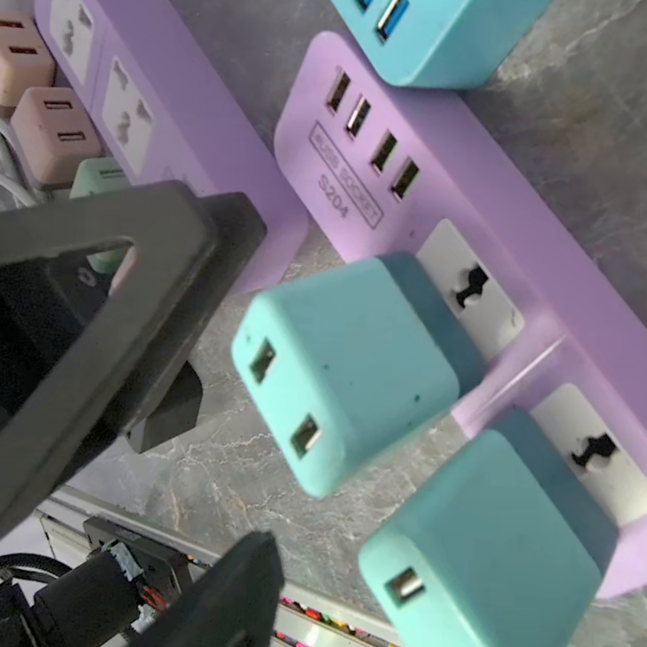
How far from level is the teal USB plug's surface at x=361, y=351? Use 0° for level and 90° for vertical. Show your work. Normal (right, down, forward): [0.30, -0.45, -0.84]
Up: [-0.76, 0.32, -0.56]
Result: 84°
